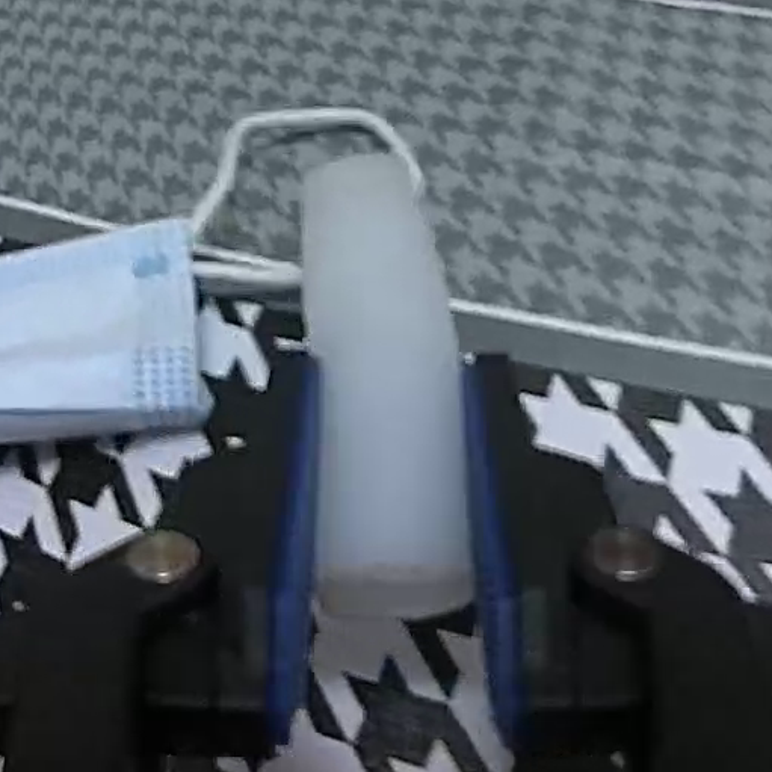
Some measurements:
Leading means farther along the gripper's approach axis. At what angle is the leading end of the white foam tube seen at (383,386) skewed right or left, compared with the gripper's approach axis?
Left by 5°
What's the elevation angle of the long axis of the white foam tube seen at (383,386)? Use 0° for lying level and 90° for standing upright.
11°
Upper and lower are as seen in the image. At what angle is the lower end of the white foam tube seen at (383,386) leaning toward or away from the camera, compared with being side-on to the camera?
Toward by 46°
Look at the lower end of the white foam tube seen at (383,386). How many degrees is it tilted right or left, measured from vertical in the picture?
Right by 7°
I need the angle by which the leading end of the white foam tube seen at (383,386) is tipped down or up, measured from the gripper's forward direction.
Up by 18°
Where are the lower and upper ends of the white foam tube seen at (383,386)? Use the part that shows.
(411,621) and (356,150)
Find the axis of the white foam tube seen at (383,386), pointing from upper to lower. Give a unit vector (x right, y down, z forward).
x=0.09, y=0.74, z=-0.67
